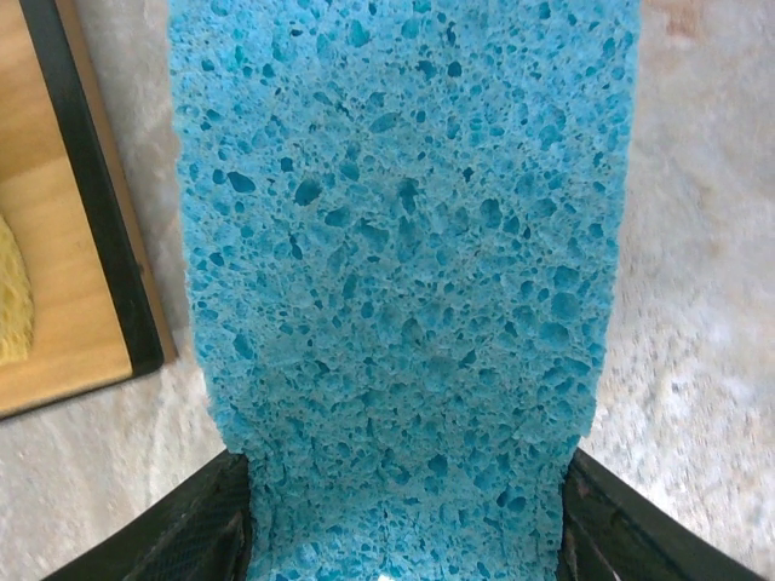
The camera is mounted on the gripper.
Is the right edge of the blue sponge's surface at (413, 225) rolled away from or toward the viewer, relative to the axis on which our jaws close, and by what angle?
3 deg toward the viewer
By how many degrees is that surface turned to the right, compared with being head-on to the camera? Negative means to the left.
-1
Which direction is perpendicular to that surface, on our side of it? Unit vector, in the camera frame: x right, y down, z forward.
[-0.08, 0.18, -0.98]
